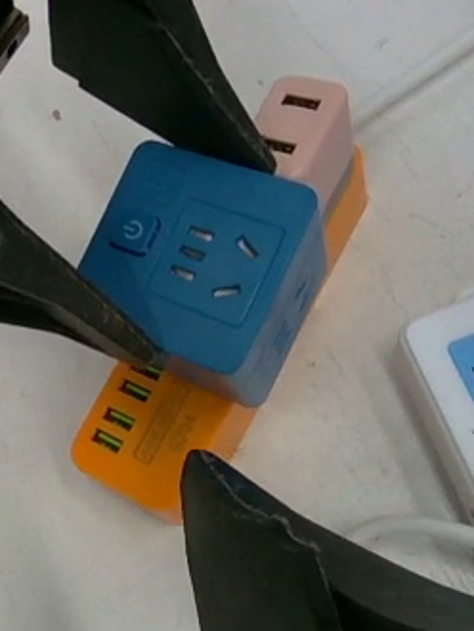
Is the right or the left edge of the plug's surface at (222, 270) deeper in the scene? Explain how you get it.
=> Normal (right, down, forward): (-0.12, -0.27, -0.95)
Result: The left edge
